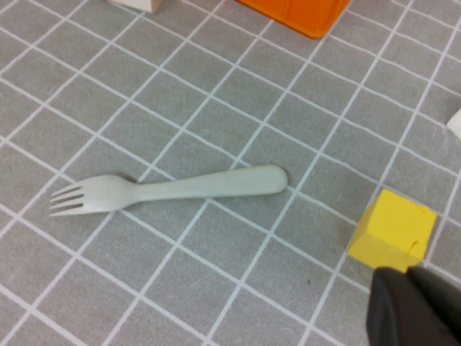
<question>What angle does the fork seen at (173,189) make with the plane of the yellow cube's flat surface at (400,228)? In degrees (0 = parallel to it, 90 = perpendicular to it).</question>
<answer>2 deg</answer>
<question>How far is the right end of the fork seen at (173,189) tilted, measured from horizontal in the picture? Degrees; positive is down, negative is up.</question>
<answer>-5</answer>
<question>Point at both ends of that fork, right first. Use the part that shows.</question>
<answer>(287,178) and (49,201)</answer>
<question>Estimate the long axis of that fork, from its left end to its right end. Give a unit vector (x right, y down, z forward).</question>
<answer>x=0.97, y=-0.09, z=0.21</answer>
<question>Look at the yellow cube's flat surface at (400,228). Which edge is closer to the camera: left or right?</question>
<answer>left</answer>
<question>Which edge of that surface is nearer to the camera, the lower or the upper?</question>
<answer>lower</answer>
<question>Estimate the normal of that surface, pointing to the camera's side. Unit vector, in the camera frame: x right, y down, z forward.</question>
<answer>x=0.11, y=-0.49, z=-0.86</answer>
